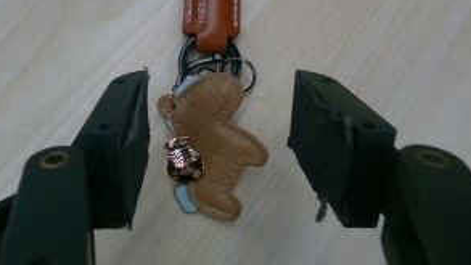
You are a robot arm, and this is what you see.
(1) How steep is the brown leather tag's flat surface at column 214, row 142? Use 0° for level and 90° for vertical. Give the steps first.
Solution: Normal (right, down, forward): (-0.14, 0.13, -0.98)
Up: (0.16, -0.07, -0.98)
Result: 21°
